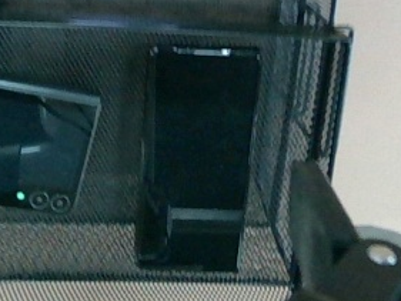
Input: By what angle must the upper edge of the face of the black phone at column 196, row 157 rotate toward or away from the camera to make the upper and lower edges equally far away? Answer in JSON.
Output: {"turn": "away", "degrees": 31}
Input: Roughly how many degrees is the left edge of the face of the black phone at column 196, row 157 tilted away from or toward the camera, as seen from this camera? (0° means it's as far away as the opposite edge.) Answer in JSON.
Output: {"direction": "toward", "degrees": 7}
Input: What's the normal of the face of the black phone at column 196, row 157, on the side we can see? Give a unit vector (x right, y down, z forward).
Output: (0.11, 0.50, -0.86)
